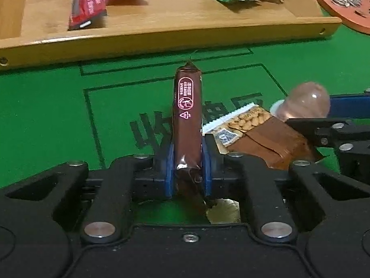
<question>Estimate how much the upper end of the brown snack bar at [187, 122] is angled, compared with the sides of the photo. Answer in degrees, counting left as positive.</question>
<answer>-1</answer>
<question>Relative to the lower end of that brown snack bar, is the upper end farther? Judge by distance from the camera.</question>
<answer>Yes</answer>
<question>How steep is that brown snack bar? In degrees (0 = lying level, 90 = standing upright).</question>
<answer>7 degrees</answer>
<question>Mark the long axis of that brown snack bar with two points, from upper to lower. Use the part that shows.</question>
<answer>[188, 61] and [187, 183]</answer>
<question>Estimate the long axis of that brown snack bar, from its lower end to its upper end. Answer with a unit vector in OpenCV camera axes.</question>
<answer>[0.01, -0.88, 0.48]</answer>
